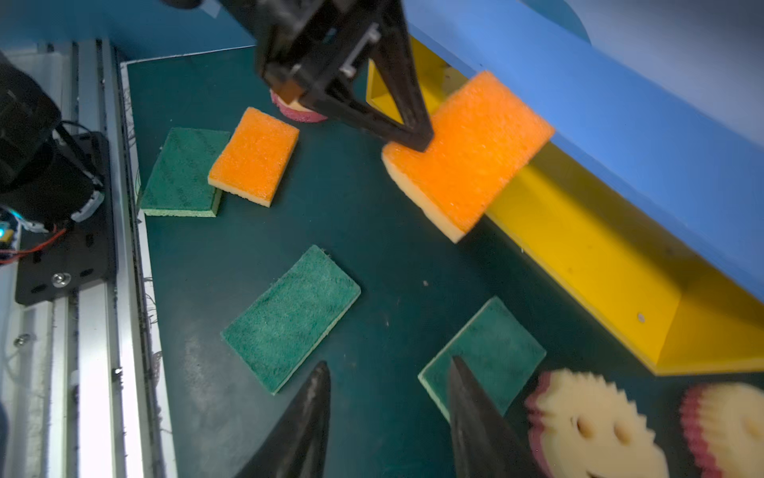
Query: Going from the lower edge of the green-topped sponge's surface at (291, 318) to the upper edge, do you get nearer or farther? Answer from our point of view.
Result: Farther.
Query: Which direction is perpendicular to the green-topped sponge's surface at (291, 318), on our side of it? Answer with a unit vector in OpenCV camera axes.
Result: (0.13, -0.45, -0.88)
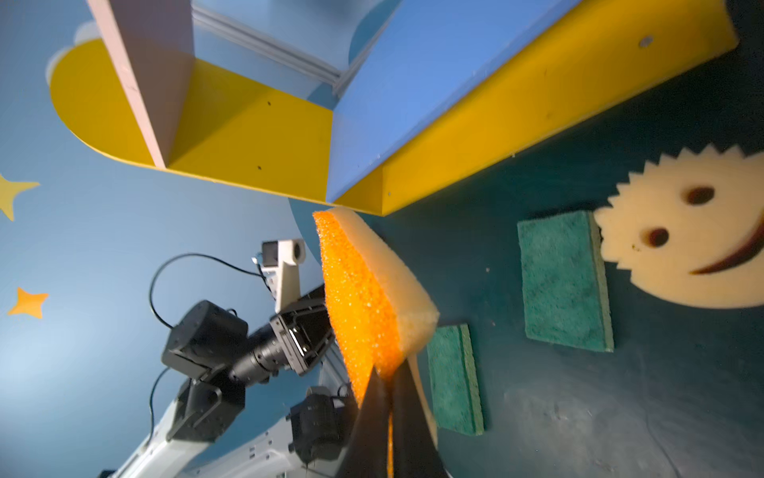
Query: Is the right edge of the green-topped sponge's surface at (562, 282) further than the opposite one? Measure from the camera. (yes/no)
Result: No.
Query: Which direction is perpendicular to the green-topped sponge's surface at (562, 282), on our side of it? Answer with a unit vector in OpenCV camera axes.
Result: (-0.87, -0.13, -0.48)
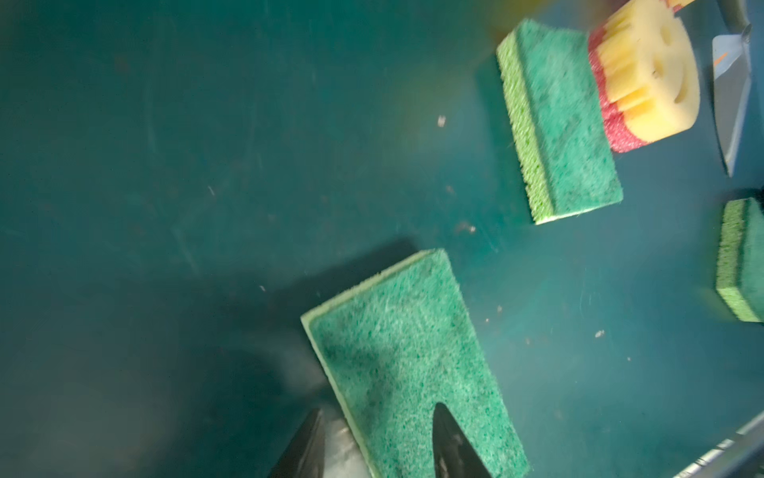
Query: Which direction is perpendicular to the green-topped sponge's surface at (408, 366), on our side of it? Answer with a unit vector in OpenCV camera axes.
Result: (0.40, -0.17, -0.90)
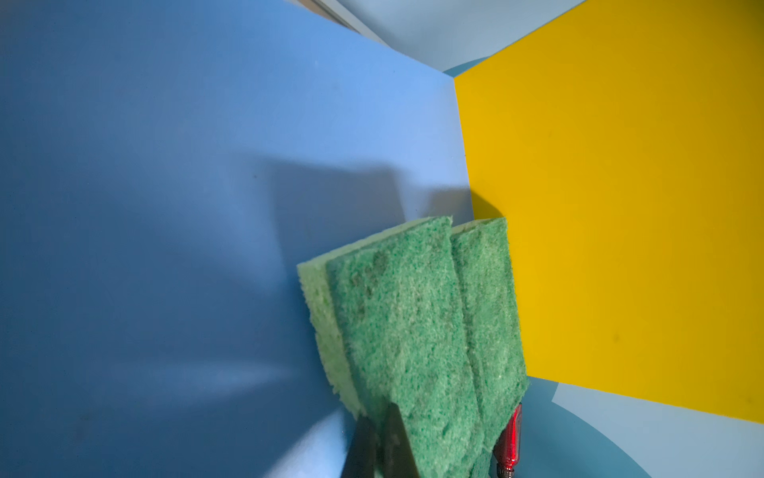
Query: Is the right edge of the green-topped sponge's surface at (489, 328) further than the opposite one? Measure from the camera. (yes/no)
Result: Yes.
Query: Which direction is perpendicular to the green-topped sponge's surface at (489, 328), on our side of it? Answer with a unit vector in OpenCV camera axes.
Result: (0.72, -0.11, -0.69)
